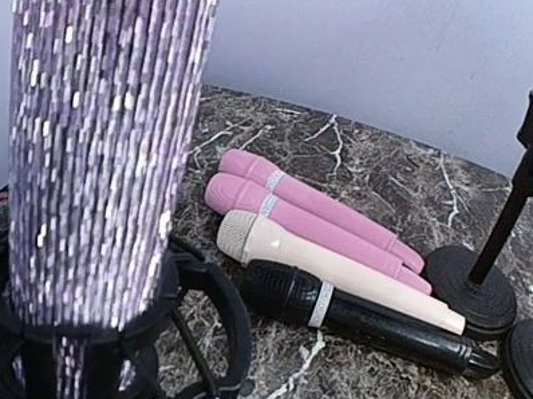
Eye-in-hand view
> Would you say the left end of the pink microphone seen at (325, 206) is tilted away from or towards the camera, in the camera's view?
Away.
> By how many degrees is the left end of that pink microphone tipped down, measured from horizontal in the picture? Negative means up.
-29
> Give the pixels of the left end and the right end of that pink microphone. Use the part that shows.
(224, 154) and (424, 264)
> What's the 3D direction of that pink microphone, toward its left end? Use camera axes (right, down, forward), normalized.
x=-0.85, y=-0.43, z=0.31
